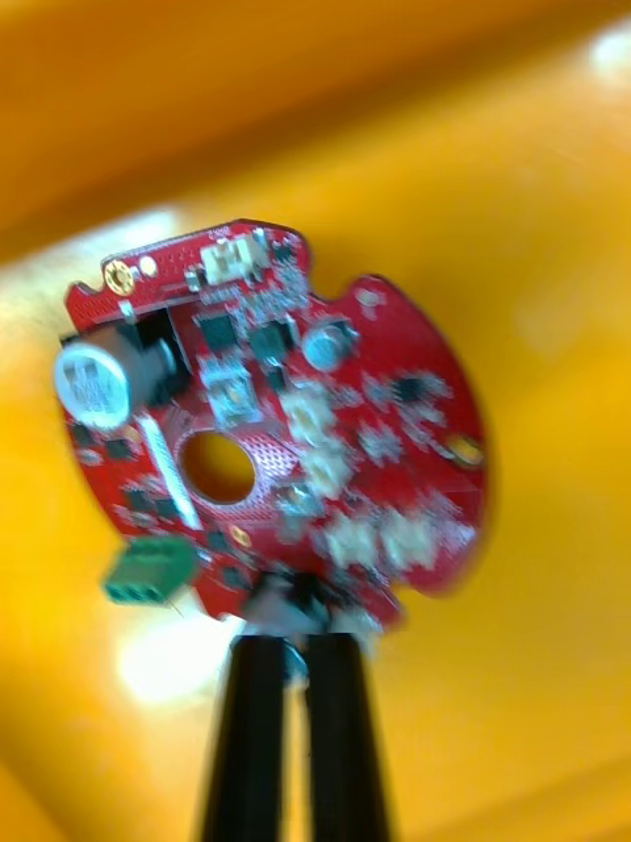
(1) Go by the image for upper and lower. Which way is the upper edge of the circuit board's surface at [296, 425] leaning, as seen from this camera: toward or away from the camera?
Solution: Toward the camera.
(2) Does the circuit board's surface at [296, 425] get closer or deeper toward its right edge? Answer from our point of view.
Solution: Closer.
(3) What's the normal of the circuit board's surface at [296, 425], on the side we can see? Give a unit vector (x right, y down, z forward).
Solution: (-0.14, 0.35, -0.92)
